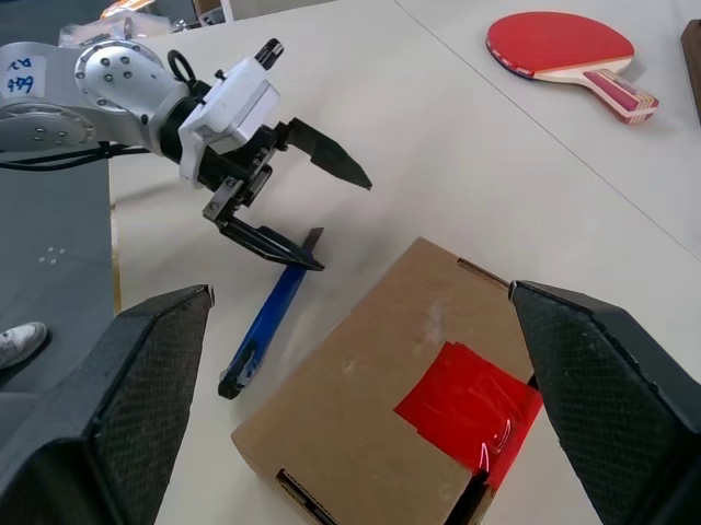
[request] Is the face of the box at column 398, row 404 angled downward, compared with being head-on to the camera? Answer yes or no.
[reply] No.
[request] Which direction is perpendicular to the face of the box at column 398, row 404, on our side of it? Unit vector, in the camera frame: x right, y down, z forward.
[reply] x=-0.03, y=-0.63, z=-0.78
